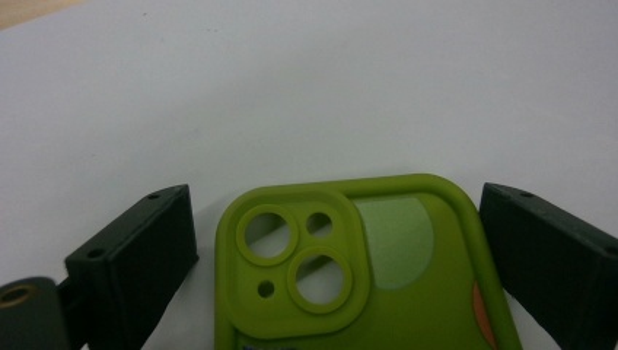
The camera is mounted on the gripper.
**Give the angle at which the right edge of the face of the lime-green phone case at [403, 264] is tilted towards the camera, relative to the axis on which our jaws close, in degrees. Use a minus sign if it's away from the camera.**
-2

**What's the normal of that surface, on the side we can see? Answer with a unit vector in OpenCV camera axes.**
(0.03, -0.39, -0.92)

